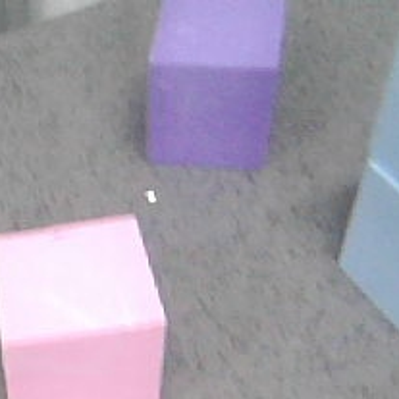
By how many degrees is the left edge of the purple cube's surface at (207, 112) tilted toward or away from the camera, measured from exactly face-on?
6 degrees away
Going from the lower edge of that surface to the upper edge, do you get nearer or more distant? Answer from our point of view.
Nearer
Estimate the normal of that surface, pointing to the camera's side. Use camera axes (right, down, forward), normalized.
[-0.09, 0.66, -0.75]
